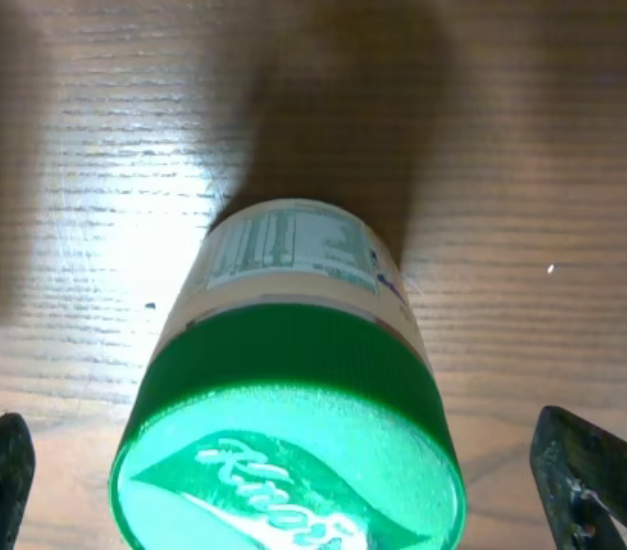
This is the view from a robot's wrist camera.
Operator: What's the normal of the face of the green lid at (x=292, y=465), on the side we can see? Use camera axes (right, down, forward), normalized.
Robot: (0.02, 0.37, -0.93)
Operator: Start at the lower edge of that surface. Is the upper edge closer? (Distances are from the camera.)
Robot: yes
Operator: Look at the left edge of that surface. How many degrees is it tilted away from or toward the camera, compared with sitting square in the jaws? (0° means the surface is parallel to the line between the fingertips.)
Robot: away by 3 degrees
